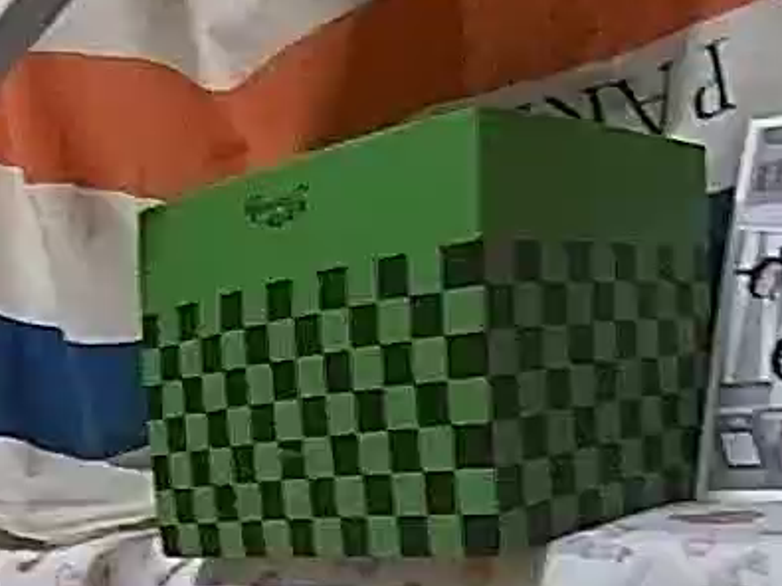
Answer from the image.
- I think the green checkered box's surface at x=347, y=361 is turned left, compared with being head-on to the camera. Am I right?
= Yes
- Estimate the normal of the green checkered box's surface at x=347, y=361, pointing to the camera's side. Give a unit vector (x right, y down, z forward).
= [-0.69, 0.02, -0.72]
